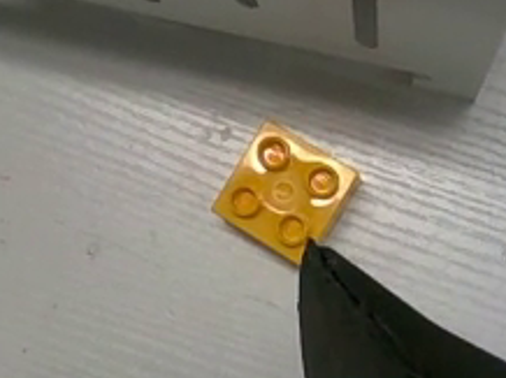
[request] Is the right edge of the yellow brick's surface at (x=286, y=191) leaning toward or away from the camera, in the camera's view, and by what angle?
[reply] toward by 7 degrees
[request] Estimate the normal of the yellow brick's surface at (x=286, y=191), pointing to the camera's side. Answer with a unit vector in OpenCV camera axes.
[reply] (-0.16, -0.12, -0.98)
